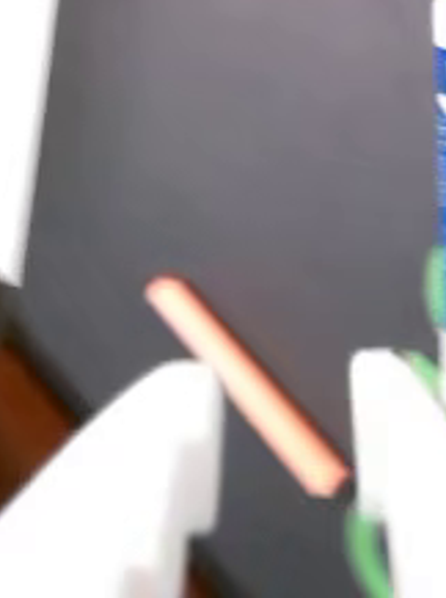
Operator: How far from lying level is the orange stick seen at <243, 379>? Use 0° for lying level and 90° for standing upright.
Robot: 0°
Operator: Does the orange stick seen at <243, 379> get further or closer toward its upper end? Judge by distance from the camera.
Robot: Further
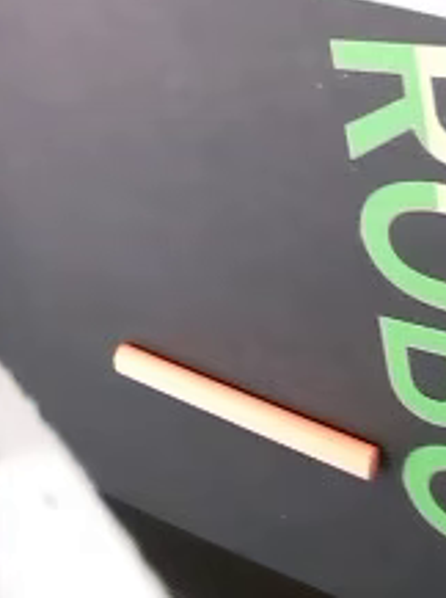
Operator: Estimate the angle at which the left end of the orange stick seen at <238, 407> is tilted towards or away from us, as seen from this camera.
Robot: Away by 19°
